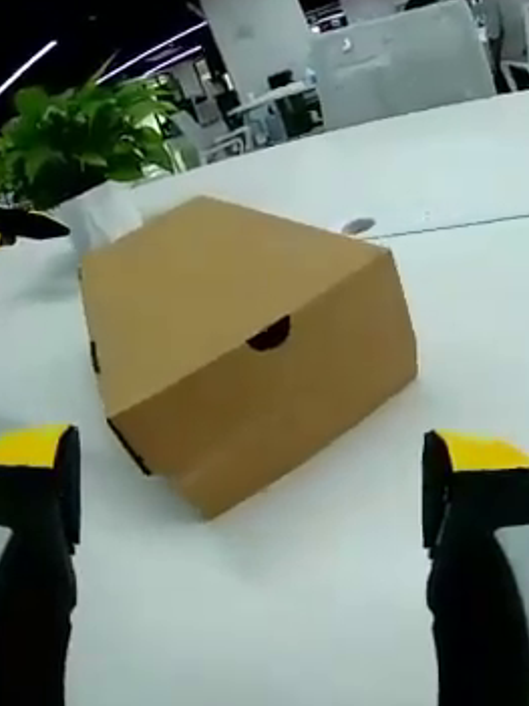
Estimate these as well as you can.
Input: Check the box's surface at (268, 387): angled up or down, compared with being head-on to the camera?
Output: down
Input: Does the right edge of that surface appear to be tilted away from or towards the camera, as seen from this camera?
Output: away from the camera
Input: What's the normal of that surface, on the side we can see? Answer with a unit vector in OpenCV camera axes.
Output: [0.44, 0.40, -0.80]
